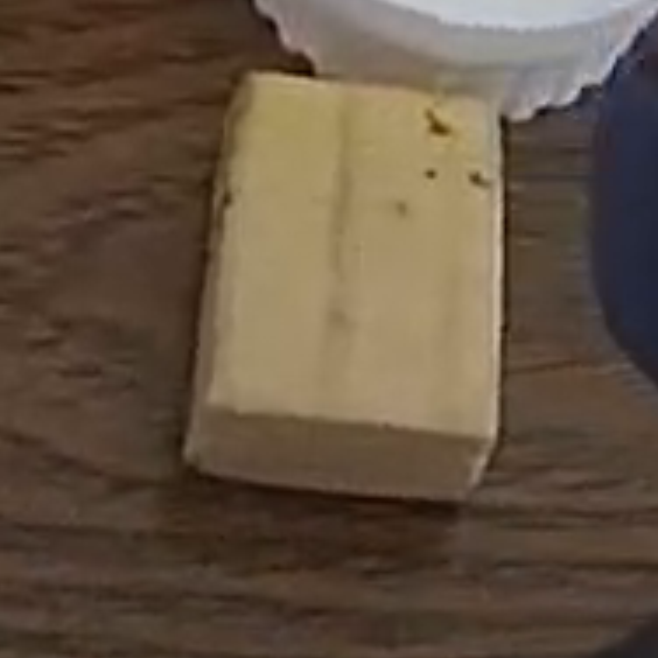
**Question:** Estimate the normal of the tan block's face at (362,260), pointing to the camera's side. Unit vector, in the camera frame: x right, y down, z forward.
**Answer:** x=0.16, y=-0.48, z=-0.86

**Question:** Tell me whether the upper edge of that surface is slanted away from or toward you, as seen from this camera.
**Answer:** away from me

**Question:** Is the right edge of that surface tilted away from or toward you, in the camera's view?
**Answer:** away from me

